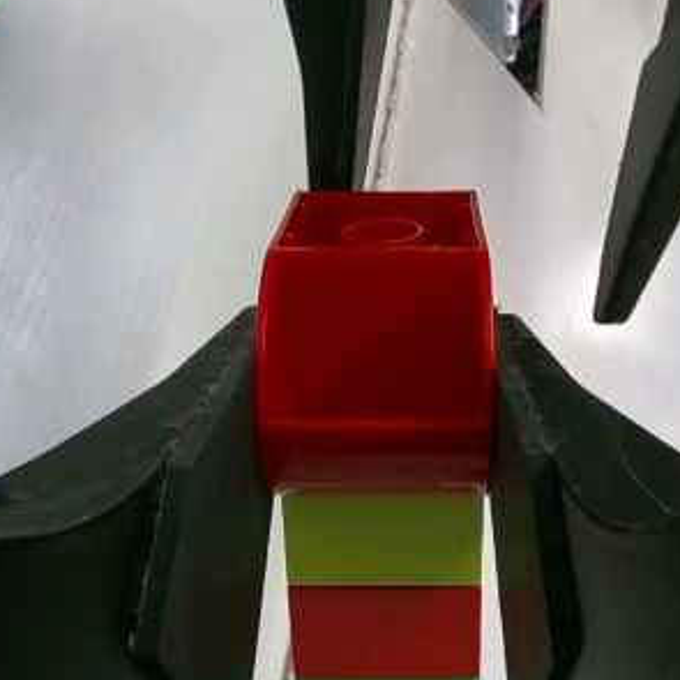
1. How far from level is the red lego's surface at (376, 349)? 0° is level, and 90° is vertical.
54 degrees.
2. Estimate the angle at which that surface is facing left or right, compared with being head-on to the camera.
4 degrees left.
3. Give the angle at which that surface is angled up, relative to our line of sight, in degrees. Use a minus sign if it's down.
11
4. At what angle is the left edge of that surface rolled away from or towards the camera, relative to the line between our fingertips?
1 degree away from the camera.
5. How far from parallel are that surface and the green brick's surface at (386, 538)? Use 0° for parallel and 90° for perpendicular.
43 degrees.
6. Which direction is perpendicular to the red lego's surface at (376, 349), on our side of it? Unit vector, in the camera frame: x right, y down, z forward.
x=-0.10, y=-0.20, z=-0.97
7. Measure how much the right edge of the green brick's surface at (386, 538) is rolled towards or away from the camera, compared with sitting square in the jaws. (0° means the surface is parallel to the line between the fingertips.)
0 degrees.
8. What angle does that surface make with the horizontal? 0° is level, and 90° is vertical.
64 degrees.
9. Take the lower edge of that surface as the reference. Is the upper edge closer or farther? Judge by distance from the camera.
Closer.
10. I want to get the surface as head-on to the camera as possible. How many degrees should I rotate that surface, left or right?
Turn it 2 degrees right.
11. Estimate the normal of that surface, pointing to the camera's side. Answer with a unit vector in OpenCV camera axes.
x=-0.08, y=0.52, z=-0.85
